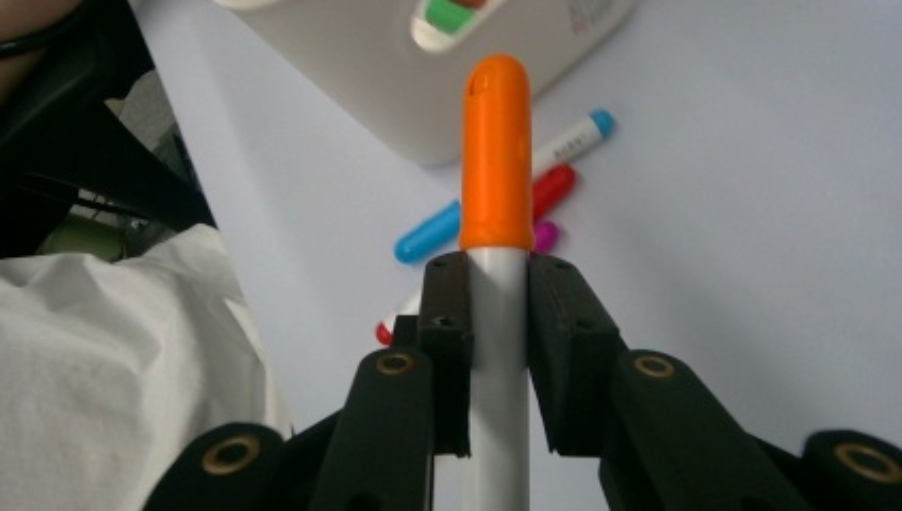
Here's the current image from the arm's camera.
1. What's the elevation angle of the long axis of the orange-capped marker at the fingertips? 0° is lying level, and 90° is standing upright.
3°
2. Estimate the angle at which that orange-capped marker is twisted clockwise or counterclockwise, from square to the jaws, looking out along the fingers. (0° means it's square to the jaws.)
0°
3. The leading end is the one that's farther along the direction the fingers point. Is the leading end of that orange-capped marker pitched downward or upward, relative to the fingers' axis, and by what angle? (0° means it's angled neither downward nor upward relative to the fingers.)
Up by 61°
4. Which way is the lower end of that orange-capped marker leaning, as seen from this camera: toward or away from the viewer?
Toward
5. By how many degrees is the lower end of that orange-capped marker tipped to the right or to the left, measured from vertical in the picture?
Right by 1°
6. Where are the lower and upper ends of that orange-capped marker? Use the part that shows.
(499, 250) and (495, 56)
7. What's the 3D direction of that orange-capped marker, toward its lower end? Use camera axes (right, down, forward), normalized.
(0.00, 0.98, -0.20)
